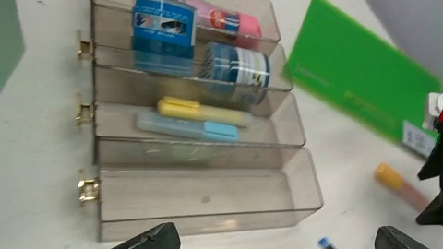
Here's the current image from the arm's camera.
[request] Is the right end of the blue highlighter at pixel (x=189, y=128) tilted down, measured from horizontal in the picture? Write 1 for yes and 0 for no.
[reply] 1
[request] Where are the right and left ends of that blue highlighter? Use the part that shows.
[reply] (x=238, y=136) and (x=135, y=120)
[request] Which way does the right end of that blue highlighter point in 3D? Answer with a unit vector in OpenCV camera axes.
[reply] (0.98, 0.15, 0.14)
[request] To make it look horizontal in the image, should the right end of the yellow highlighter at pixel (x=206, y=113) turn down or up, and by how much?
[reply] turn it 9° up
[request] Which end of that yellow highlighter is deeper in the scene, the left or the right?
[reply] right
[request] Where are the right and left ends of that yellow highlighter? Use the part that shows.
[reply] (x=253, y=121) and (x=157, y=105)
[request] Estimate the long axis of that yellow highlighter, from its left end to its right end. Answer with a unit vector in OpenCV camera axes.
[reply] (0.90, 0.13, 0.41)
